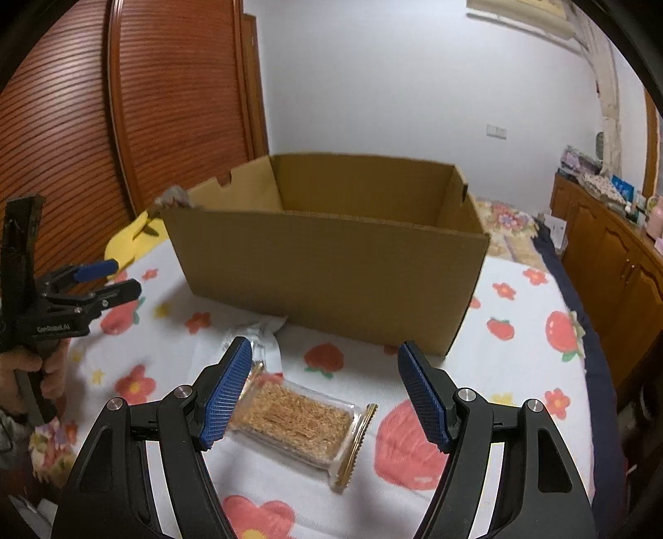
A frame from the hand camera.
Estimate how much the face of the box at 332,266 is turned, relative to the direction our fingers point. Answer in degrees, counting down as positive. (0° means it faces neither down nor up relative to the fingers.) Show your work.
Normal (right, down, forward): [-0.33, 0.59, -0.73]
Fingers: [-0.03, -0.24, 0.97]
Result: 26
